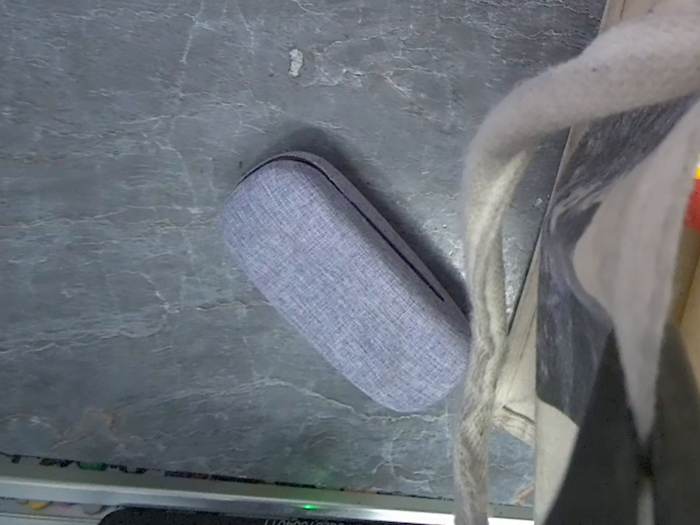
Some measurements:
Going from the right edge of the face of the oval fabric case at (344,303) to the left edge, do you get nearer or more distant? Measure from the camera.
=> More distant
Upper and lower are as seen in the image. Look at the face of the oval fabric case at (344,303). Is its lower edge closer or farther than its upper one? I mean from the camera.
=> Farther
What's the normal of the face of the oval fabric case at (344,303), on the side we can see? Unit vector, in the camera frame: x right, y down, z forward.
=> [-0.35, 0.46, -0.81]
